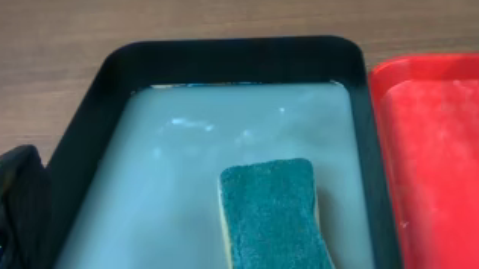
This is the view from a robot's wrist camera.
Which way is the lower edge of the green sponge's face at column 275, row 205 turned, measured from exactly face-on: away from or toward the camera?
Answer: Toward the camera
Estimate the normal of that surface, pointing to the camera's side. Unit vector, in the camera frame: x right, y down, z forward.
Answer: [-0.12, -0.68, -0.72]
